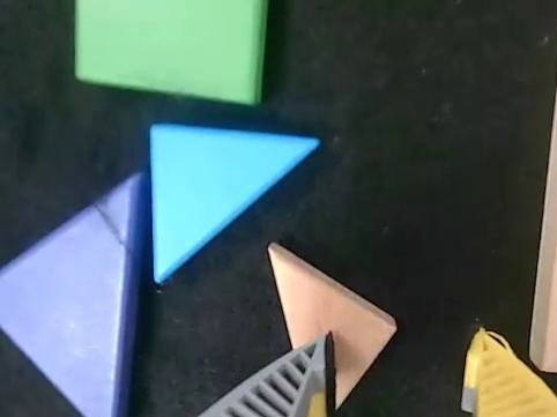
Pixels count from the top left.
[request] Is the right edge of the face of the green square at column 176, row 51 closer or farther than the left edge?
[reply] Closer
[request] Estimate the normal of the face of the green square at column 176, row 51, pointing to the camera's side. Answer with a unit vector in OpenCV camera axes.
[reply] [-0.13, 0.15, -0.98]
